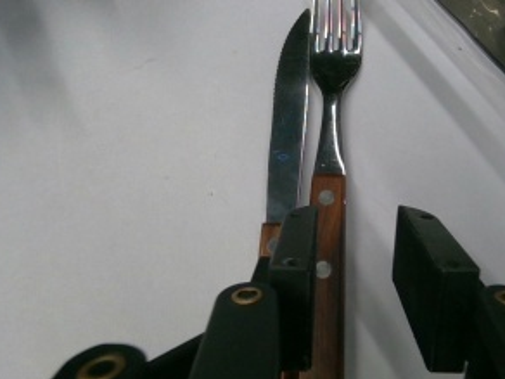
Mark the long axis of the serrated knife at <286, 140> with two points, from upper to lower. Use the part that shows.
<301, 9> and <273, 258>
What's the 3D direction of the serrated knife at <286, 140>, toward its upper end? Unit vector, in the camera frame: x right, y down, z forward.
x=0.13, y=-0.90, z=0.41
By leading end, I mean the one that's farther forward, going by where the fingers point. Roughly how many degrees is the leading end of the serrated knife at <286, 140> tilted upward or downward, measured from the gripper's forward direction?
50° up
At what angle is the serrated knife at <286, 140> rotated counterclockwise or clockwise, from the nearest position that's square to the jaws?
5° CW
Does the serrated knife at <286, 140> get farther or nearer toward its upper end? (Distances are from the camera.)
farther
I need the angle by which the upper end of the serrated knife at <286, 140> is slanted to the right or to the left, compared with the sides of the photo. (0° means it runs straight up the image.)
6° right
